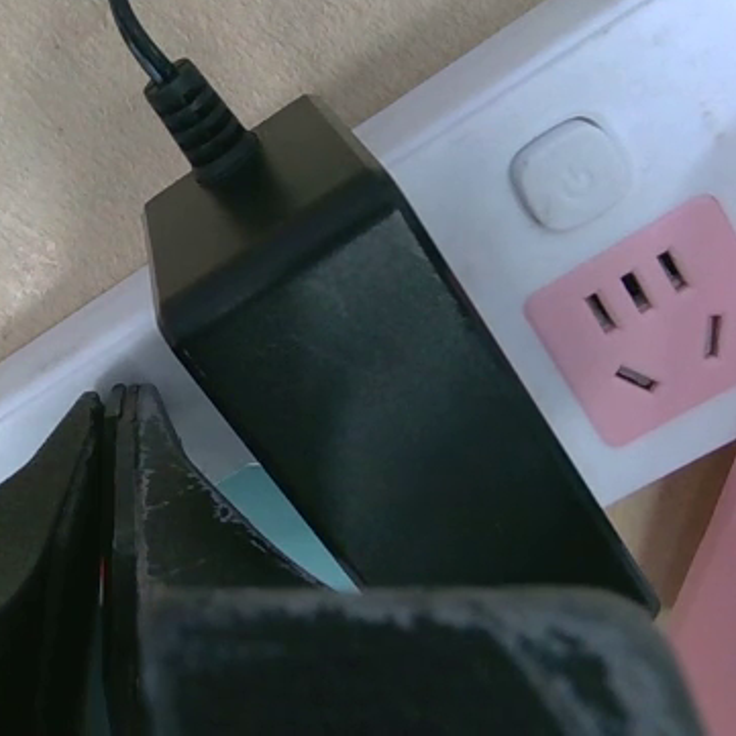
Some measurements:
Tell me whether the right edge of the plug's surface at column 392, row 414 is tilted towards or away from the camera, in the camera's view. away
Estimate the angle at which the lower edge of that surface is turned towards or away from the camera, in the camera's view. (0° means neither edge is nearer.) 29° away
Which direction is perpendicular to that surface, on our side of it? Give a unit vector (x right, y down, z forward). [0.20, 0.43, -0.88]
